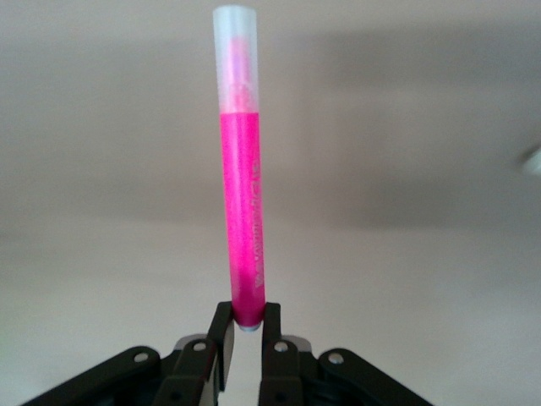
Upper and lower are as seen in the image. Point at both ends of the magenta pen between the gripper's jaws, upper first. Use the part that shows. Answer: column 233, row 5 and column 252, row 330
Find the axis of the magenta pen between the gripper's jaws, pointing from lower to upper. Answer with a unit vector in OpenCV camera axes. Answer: [-0.03, -0.96, -0.29]
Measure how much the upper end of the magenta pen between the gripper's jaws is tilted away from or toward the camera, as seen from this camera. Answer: Toward by 14 degrees.
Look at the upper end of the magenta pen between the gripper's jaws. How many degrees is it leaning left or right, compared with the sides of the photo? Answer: Left by 3 degrees.
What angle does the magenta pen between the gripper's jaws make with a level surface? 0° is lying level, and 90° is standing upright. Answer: 15 degrees.
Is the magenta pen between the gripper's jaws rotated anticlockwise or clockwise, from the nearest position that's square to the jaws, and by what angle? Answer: Anticlockwise by 1 degree.
